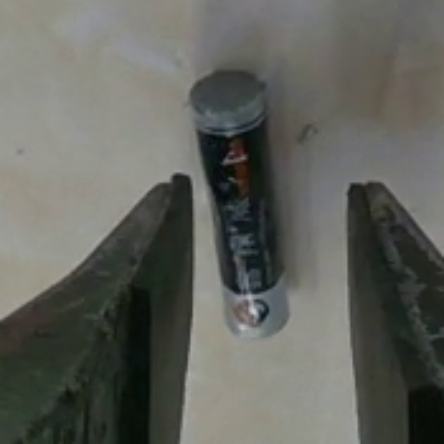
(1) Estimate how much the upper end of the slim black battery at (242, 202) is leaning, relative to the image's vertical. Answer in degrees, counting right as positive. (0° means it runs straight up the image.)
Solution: -8
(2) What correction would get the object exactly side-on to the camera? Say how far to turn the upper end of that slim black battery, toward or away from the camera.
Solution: Turn it away from the camera by 37 degrees.
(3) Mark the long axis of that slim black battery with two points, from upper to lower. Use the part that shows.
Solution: (223, 71) and (261, 337)
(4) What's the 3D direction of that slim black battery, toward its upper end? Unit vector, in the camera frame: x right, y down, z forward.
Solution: (-0.13, -0.78, -0.61)
